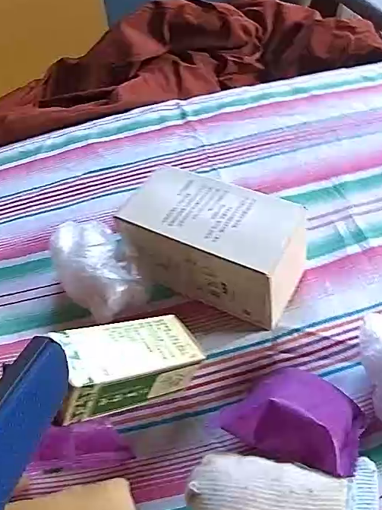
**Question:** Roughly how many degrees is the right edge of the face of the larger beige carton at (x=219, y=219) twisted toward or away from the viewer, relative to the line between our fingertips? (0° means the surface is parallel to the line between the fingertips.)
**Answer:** toward the viewer by 4 degrees

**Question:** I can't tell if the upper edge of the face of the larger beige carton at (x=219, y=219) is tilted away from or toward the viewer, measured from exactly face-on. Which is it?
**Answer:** away from the viewer

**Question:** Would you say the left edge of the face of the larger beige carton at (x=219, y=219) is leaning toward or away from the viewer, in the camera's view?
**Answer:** away from the viewer

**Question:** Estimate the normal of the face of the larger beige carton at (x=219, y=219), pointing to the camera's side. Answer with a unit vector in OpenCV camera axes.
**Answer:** (-0.15, -0.65, -0.75)

